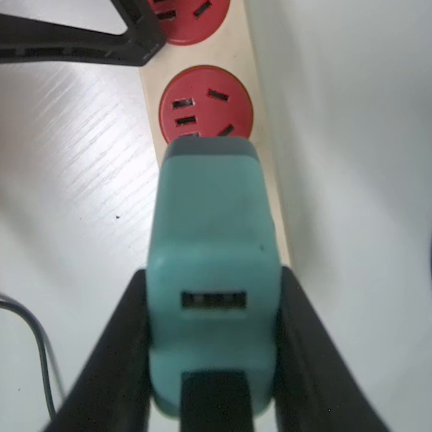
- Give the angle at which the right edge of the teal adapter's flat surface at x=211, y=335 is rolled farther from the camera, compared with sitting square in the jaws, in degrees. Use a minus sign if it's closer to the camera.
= 0
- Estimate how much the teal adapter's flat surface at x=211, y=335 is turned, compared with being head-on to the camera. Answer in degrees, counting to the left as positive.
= 0
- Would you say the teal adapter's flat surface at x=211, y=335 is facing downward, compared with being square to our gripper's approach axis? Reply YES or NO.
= NO
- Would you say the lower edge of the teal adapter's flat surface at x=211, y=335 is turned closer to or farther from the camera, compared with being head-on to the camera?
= farther from the camera
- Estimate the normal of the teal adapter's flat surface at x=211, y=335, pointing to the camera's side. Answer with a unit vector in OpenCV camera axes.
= (0.01, 0.43, -0.90)
